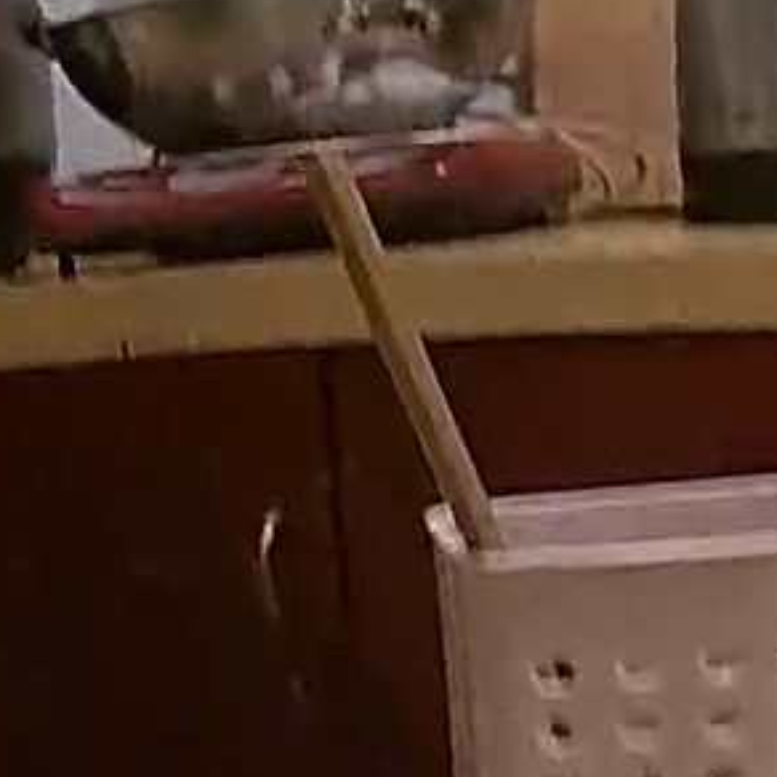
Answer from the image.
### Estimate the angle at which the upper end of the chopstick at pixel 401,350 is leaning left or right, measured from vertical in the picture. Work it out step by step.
Ends: upper 313,147; lower 489,554
Result: 23 deg left

